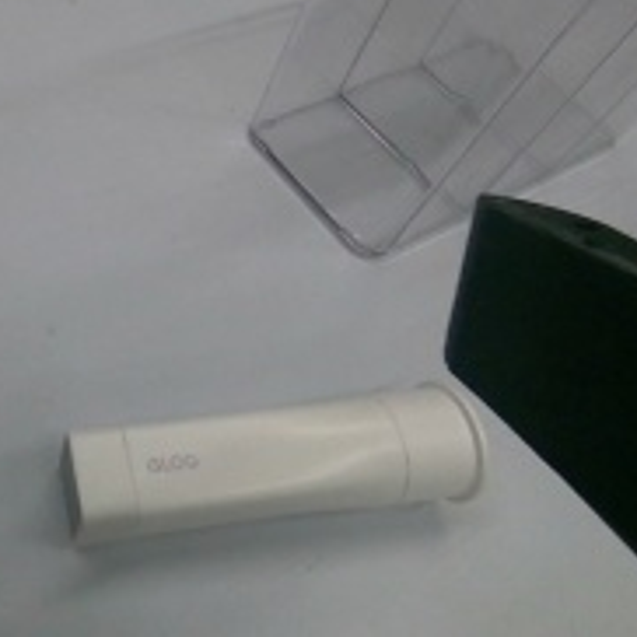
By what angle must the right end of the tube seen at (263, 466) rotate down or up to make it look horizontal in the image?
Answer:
Turn it down by 7 deg.
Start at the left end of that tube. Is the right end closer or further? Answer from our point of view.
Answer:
Further.
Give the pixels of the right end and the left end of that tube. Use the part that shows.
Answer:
(481, 437) and (66, 491)
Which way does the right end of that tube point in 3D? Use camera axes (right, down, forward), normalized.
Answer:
(0.88, -0.11, 0.47)
